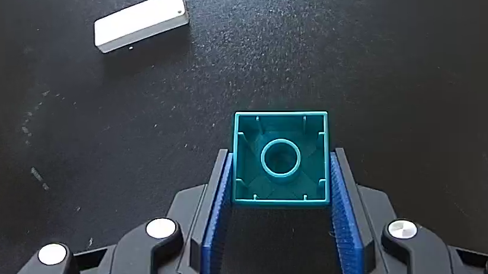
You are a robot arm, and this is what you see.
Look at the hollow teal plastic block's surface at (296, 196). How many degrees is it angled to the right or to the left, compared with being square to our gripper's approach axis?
7° to the left

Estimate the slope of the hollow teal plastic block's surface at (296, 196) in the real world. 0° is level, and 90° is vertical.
3°

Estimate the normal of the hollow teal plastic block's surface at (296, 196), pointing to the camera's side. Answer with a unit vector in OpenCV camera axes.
x=-0.19, y=-0.23, z=-0.95

